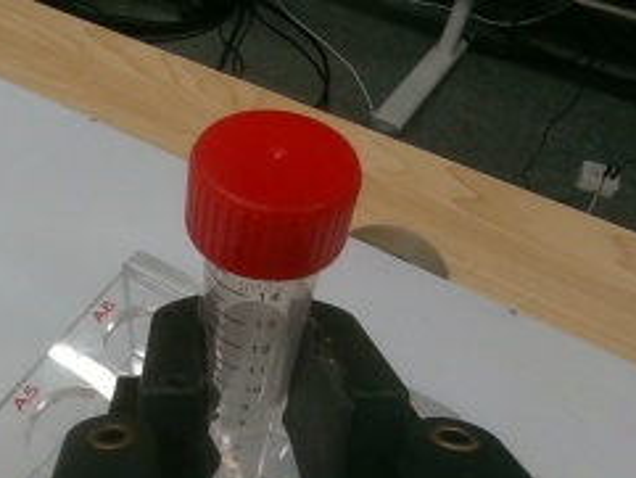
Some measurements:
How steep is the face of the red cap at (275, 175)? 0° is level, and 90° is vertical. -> 2 degrees
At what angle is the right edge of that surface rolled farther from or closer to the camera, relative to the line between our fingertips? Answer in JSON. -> {"direction": "farther", "degrees": 2}
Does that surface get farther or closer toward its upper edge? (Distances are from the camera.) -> farther
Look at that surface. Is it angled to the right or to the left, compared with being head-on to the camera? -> right
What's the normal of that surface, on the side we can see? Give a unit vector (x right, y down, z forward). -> (0.21, -0.69, -0.69)
